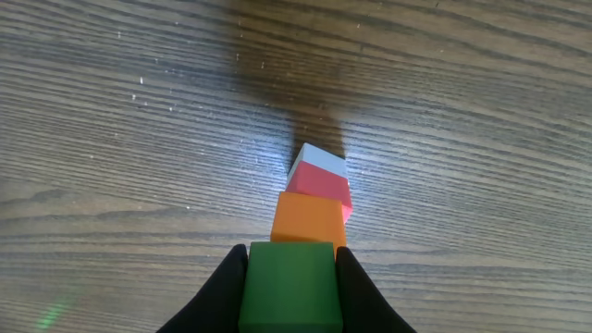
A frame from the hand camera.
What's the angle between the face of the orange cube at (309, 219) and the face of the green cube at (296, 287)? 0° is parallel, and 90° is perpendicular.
9°
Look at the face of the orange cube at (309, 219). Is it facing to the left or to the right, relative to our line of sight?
Right
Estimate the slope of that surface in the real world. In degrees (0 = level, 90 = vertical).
77°
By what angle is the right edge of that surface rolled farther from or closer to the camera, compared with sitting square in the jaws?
6° farther
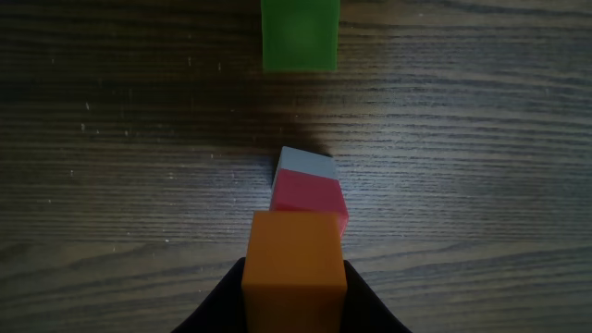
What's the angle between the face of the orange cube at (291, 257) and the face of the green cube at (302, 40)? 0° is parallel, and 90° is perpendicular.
78°
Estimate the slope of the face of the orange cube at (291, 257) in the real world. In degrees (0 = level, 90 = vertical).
78°
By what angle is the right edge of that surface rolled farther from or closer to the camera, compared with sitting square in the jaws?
3° farther
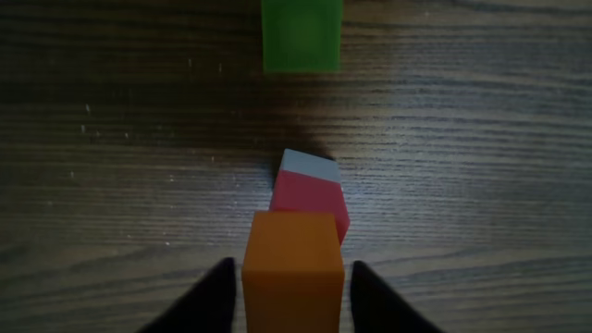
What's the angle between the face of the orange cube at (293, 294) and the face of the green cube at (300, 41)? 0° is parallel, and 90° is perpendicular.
7°
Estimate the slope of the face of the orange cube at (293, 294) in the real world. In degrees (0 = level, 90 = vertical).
8°
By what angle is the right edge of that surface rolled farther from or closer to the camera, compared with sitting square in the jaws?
4° farther
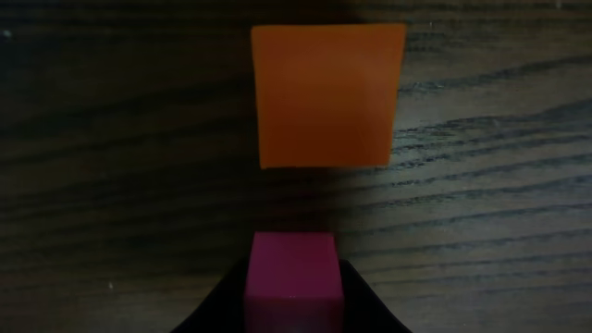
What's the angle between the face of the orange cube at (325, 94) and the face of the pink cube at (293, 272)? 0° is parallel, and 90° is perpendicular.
86°
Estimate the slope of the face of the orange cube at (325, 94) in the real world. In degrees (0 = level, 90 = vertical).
1°
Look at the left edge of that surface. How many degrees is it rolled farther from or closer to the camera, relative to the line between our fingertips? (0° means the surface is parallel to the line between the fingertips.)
4° closer
